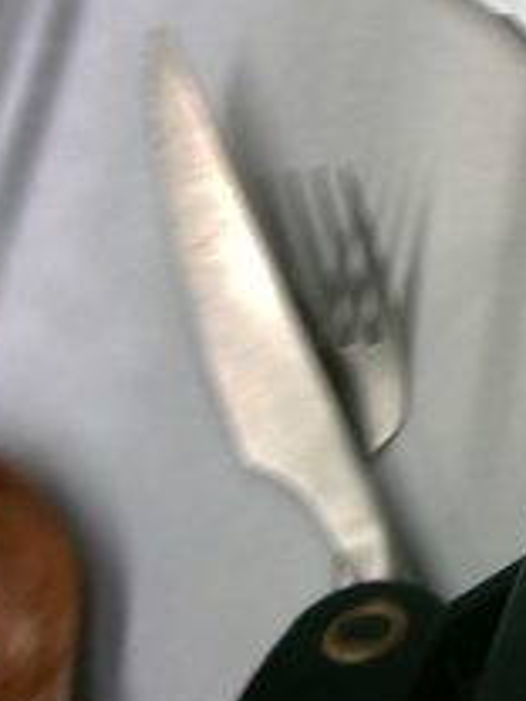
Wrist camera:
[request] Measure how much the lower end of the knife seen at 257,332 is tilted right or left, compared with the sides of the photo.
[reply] Right by 23°
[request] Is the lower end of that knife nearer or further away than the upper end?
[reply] Nearer
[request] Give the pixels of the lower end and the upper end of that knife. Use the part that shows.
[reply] 369,593 and 133,38
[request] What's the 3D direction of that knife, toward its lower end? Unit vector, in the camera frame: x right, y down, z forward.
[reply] [0.35, 0.91, -0.20]
